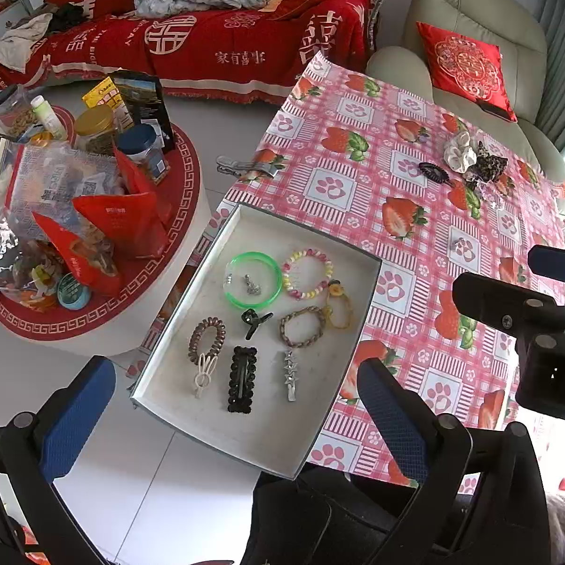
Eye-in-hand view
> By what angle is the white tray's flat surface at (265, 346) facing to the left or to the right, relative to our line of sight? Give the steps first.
Normal (right, down, forward): [0.07, -0.35, -0.93]
Result: Right by 1 degree.
